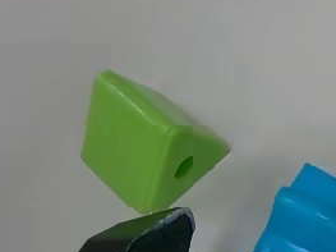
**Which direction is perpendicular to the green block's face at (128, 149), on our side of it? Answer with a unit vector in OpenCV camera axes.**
x=-0.70, y=0.22, z=-0.67

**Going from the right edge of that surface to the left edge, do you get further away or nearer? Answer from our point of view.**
further away

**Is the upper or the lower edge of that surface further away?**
lower

